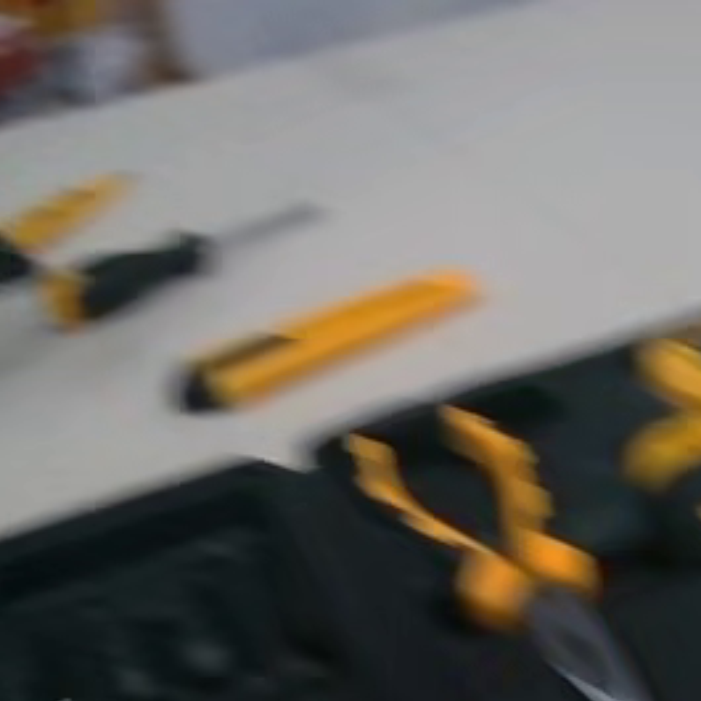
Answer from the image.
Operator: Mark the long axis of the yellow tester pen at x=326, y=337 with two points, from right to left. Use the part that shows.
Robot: x=474, y=278 and x=179, y=397
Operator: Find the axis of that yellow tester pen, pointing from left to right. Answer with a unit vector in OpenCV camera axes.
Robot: x=0.84, y=-0.34, z=0.43
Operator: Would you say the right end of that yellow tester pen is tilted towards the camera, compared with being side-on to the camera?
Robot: No
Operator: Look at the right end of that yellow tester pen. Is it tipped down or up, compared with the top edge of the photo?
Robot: Up
